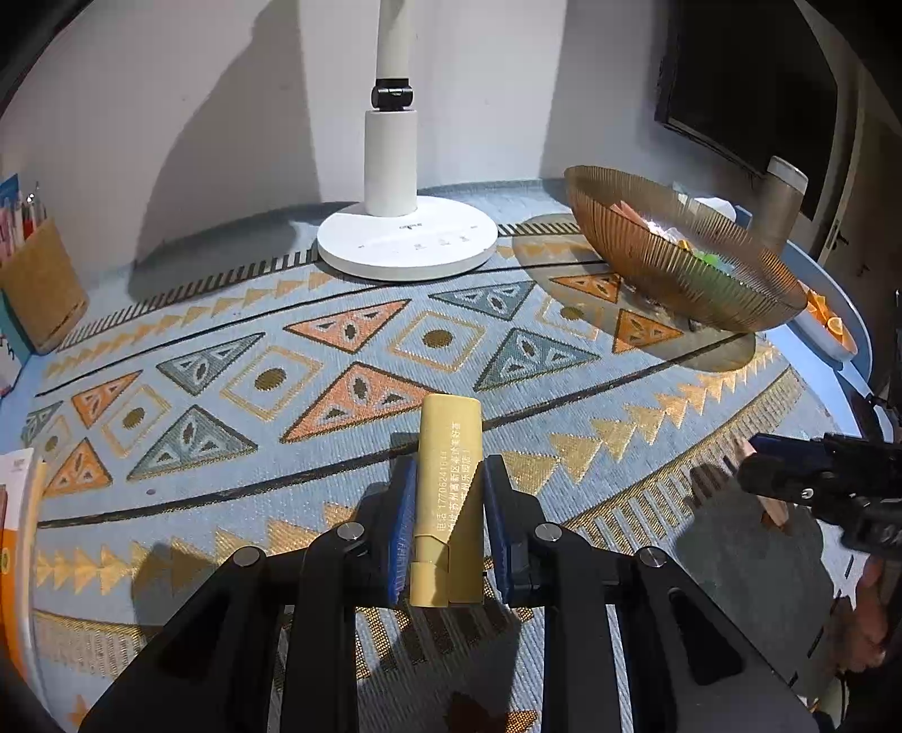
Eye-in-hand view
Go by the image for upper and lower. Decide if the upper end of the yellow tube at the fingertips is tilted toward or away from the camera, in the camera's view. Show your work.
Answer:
Ends: upper (451, 394); lower (443, 607)
Axis, lower to upper (right, down, forward): [0.03, -0.80, 0.60]
Result: away from the camera
